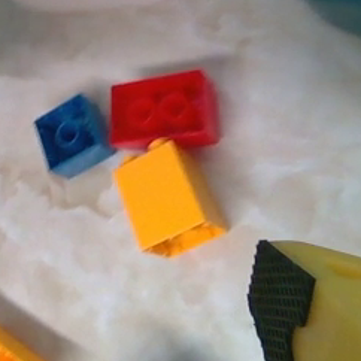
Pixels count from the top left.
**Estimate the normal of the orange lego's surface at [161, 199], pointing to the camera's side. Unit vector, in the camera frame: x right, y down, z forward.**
[-0.37, -0.19, -0.91]

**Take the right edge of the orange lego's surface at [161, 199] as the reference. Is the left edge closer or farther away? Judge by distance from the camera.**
farther away

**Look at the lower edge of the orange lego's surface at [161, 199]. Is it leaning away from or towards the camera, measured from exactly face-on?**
towards

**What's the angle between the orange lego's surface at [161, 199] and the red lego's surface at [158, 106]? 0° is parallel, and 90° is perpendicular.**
8 degrees

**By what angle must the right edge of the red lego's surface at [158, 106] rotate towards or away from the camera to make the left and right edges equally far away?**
turn it 21 degrees away from the camera

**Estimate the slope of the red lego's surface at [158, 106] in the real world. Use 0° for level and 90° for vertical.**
8 degrees

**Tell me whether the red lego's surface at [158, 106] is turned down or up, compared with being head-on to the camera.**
up

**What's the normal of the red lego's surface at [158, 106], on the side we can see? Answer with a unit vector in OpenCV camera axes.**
[-0.32, -0.07, -0.95]

